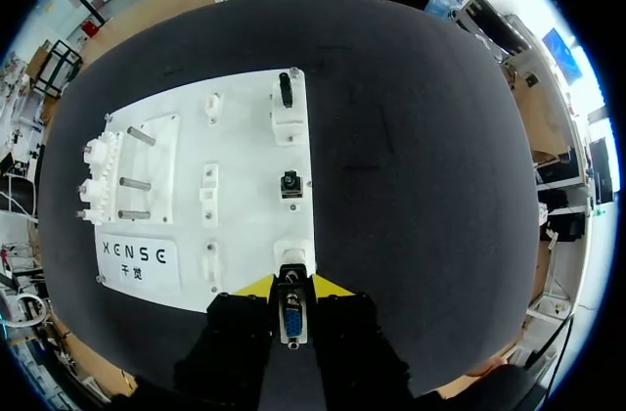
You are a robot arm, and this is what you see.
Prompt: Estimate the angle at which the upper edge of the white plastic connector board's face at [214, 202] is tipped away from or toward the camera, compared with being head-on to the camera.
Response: away from the camera by 5°

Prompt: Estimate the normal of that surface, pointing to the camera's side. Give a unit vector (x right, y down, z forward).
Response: (0.07, -0.06, -1.00)

